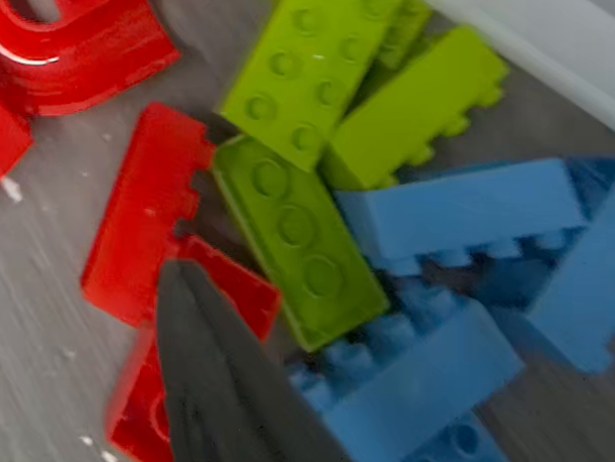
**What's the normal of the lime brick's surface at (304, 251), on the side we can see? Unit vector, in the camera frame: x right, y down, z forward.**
x=0.27, y=0.05, z=-0.96

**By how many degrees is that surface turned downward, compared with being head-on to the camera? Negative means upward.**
4

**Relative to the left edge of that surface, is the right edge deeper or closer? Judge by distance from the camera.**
deeper

